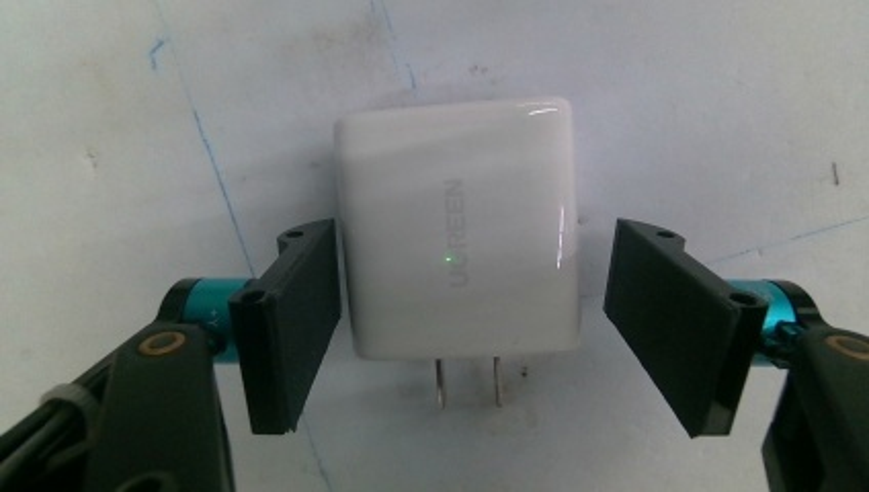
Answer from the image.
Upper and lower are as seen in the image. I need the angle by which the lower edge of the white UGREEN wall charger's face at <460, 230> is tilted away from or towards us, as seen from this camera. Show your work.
Normal (right, down, forward): x=-0.07, y=0.10, z=-0.99
Result: 4° away
